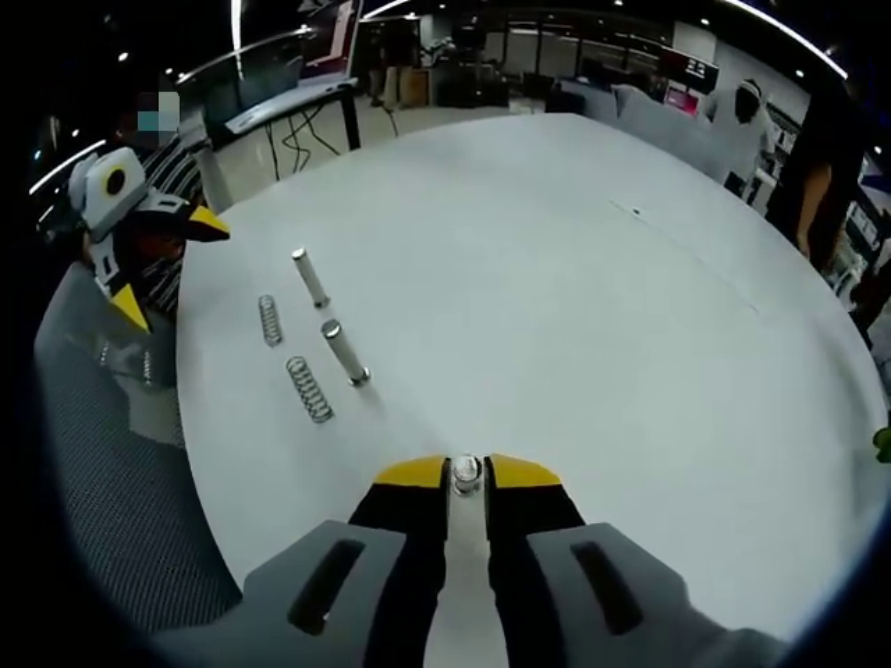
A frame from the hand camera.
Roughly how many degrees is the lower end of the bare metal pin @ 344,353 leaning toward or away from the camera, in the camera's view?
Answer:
53 deg away from the camera
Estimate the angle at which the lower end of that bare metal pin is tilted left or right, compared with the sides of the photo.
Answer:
31 deg right
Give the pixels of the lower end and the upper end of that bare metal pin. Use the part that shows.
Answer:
363,384 and 326,321
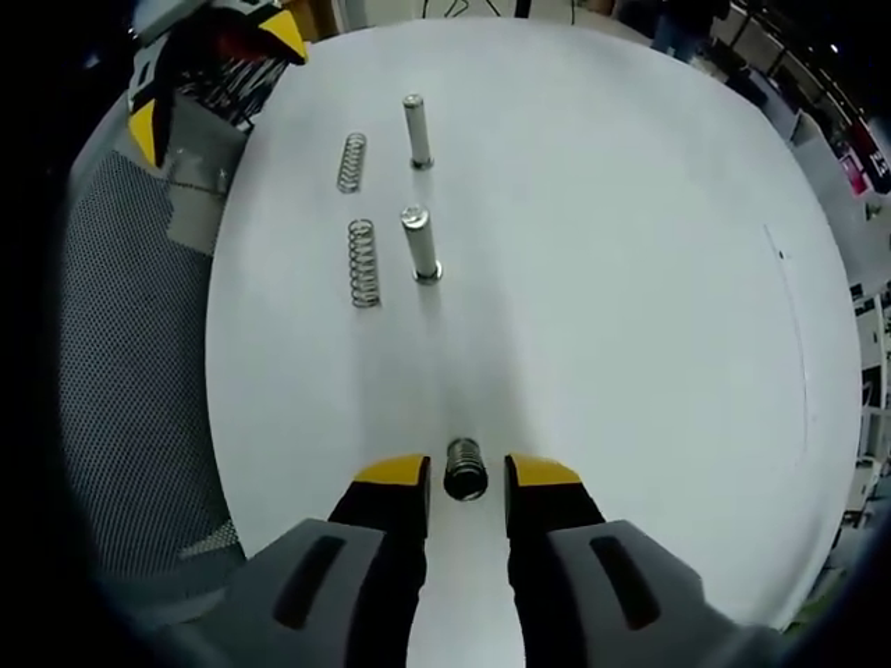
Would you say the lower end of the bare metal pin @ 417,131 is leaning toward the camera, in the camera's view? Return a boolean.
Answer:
false
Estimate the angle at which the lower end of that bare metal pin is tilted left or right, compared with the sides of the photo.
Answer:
9 deg right
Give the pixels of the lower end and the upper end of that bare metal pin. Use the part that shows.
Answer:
423,169 and 412,94
